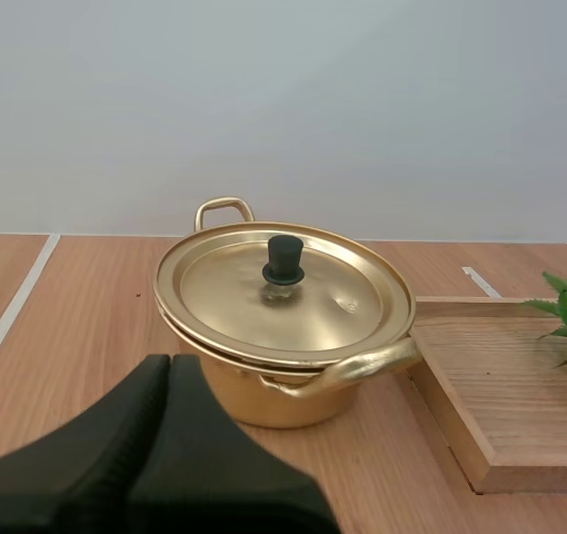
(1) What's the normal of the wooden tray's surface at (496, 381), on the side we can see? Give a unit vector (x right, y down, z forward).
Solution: [0.11, -0.85, -0.51]
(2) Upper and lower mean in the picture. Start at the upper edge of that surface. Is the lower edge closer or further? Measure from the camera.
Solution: closer
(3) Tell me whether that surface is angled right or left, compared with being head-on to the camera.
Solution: right
